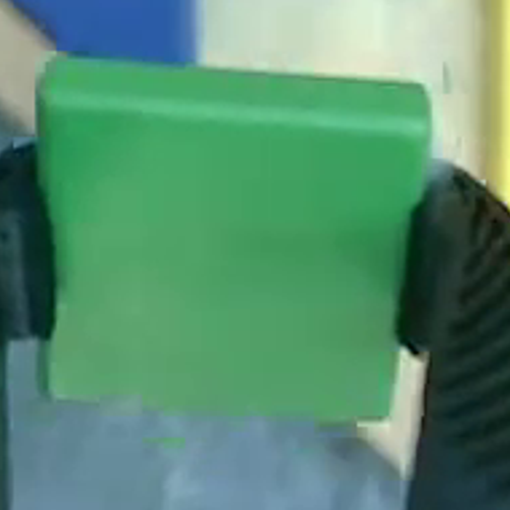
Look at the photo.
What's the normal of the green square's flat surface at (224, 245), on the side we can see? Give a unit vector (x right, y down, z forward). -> [-0.09, 0.63, -0.77]
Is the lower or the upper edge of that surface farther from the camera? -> Lower
